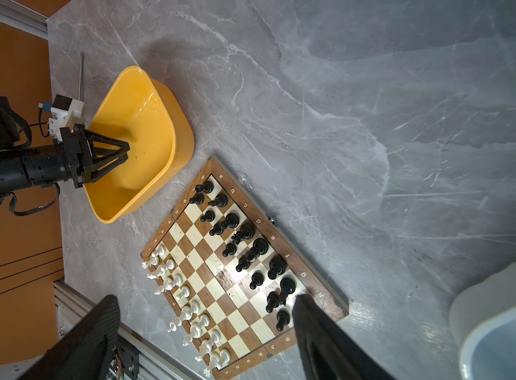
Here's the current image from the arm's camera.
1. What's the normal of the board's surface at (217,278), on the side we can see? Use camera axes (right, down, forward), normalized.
[-0.33, 0.11, -0.94]
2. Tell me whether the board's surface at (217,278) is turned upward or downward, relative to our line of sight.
Downward
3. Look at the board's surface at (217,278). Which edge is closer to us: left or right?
The right edge
